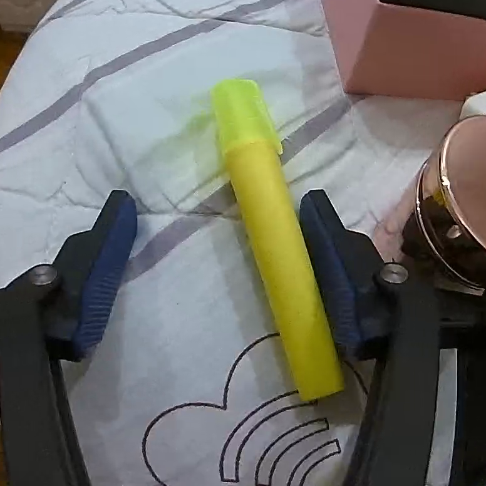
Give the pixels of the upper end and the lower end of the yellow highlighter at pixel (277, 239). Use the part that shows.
(229, 78) and (321, 397)

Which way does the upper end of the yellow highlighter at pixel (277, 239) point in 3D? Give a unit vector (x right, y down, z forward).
x=-0.24, y=-0.94, z=0.23

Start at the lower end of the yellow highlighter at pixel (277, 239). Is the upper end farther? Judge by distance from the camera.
Yes

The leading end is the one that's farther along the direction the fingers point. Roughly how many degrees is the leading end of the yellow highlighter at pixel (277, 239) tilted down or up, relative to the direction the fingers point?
Up by 39°

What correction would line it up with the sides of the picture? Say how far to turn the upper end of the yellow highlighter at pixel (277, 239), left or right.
Turn it right by 16°

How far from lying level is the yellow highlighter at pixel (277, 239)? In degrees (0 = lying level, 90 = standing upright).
5°

